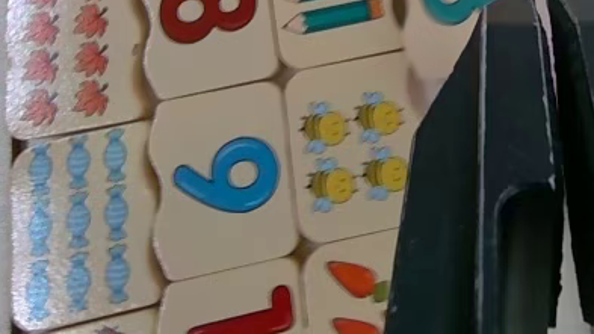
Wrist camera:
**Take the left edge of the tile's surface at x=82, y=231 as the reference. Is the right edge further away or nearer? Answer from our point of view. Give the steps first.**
Normal (right, down, forward): x=-0.26, y=0.04, z=-0.96
Result: nearer

